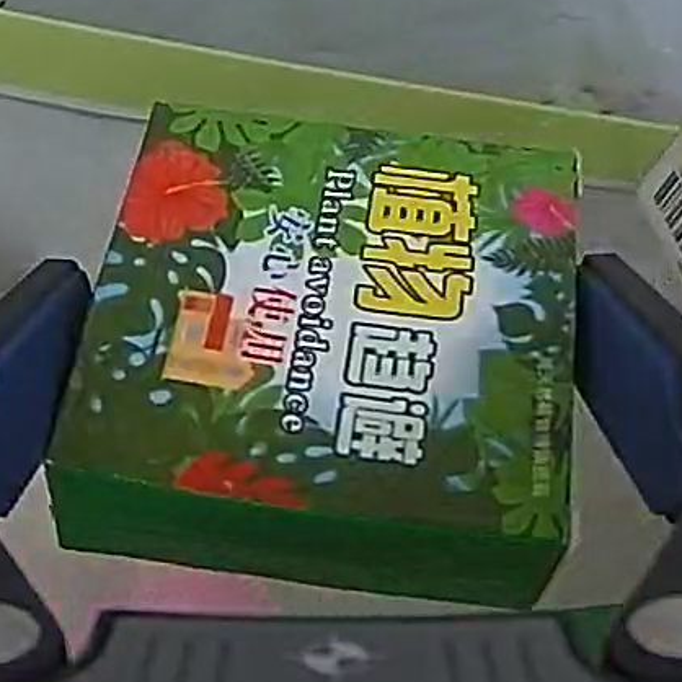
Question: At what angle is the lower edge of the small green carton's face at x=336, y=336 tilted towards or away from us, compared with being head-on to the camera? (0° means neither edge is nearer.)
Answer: 30 degrees towards

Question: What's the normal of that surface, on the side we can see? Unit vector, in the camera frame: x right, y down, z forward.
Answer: x=0.06, y=-0.49, z=-0.87

